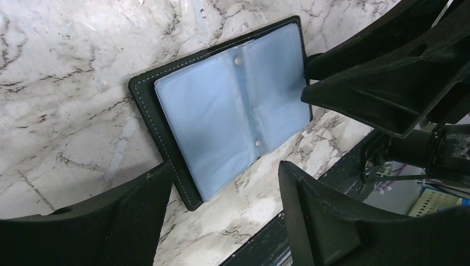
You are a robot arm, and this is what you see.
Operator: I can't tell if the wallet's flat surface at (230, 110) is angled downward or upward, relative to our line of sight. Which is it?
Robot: Down
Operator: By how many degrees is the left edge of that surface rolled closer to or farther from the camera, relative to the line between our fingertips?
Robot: 39 degrees closer
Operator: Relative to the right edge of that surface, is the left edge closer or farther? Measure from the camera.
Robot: Closer
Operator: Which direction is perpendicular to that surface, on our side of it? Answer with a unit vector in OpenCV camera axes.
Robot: [0.64, 0.20, -0.75]
